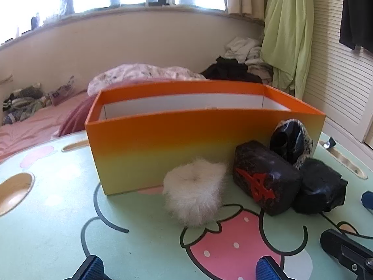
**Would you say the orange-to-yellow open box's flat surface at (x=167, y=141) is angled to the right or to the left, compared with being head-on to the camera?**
Right

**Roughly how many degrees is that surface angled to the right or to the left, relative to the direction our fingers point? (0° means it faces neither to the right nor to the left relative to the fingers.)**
13° right

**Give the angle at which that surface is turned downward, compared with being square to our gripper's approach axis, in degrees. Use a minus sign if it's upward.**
29

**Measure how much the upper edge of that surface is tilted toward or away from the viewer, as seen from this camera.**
27° toward

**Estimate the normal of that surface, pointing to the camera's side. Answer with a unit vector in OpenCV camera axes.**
(0.24, 0.44, -0.87)

